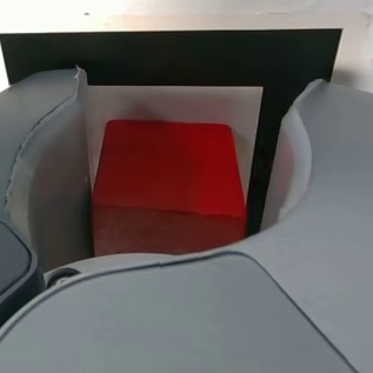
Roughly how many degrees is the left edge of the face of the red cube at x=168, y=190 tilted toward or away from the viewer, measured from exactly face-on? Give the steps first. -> Normal (right, down, forward): x=0.06, y=-0.76, z=-0.65
Result: 3 deg toward
